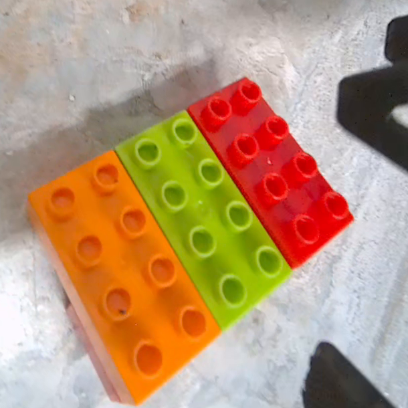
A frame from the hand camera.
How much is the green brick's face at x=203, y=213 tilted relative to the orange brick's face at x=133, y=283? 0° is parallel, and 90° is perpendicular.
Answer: 5 degrees
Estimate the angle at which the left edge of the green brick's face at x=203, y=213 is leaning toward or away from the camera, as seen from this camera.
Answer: 23 degrees toward
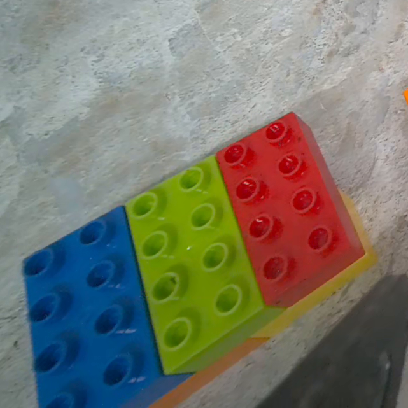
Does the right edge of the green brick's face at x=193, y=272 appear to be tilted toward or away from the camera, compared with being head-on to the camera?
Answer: toward
